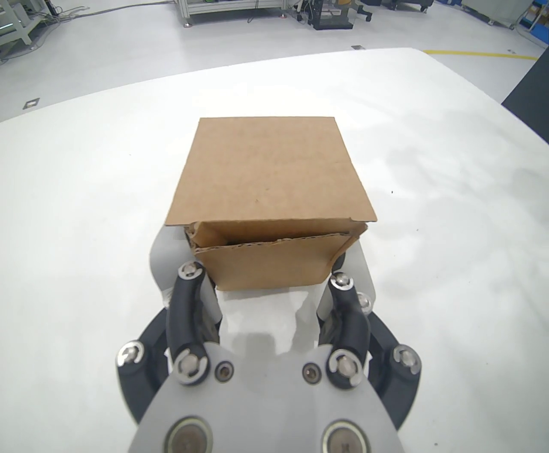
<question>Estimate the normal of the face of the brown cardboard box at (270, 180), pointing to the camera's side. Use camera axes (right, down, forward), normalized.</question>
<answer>x=0.04, y=-0.57, z=-0.82</answer>
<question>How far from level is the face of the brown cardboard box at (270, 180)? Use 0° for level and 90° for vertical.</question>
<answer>5°</answer>
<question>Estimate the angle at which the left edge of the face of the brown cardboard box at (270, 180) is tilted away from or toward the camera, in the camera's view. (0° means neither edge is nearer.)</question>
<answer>toward by 2°</answer>
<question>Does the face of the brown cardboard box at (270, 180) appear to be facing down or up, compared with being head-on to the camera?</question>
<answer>up</answer>
